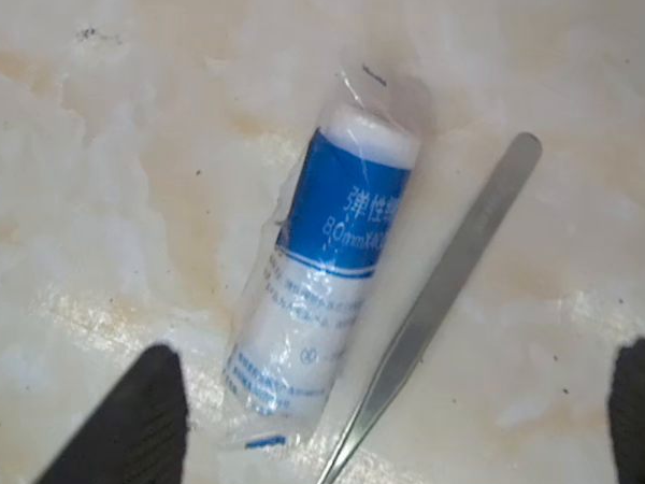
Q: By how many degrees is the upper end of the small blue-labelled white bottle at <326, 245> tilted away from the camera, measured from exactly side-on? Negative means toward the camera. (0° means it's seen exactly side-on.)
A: -12
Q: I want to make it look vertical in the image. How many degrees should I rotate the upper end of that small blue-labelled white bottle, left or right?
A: turn it 19 degrees left
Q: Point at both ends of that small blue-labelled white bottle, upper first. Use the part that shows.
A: <386, 72> and <256, 449>
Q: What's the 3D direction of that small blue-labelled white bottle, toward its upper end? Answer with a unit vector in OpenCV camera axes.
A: [0.35, -0.92, -0.20]
